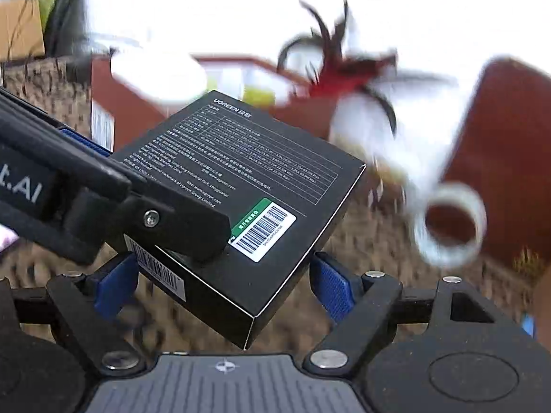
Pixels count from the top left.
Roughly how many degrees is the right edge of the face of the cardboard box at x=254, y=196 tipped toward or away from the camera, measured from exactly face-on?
Away by 8 degrees
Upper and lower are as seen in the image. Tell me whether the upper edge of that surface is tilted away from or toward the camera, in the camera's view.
Away
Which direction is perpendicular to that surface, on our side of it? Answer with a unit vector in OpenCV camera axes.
(0.15, -0.60, -0.79)
